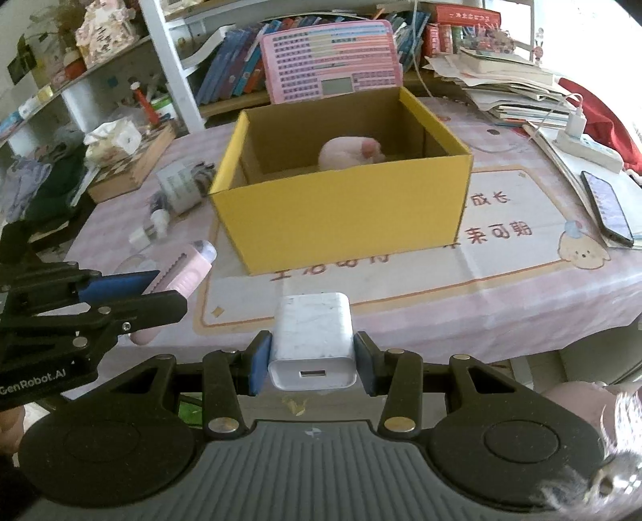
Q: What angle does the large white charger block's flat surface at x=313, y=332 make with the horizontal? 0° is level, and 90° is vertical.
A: 16°
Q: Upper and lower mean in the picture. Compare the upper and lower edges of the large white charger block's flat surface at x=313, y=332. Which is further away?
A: upper
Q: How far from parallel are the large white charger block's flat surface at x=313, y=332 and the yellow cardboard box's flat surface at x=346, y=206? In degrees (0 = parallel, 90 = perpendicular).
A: 74°
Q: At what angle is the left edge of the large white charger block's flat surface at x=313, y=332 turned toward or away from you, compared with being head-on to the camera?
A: 6° away
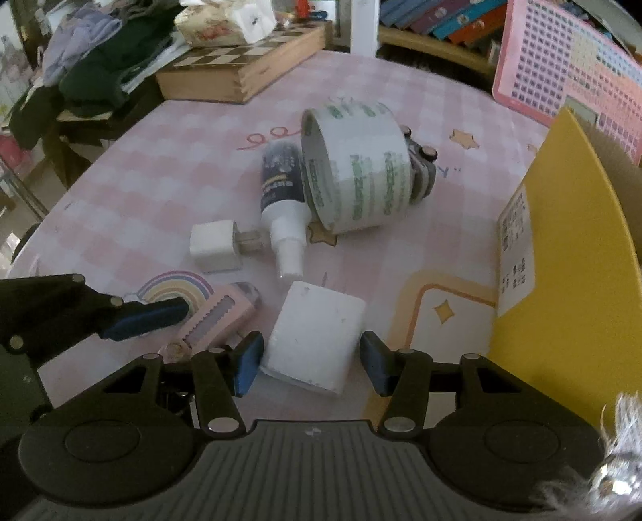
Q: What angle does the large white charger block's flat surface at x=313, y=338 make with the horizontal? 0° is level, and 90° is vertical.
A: 2°
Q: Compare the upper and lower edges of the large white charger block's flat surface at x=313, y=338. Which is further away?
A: upper
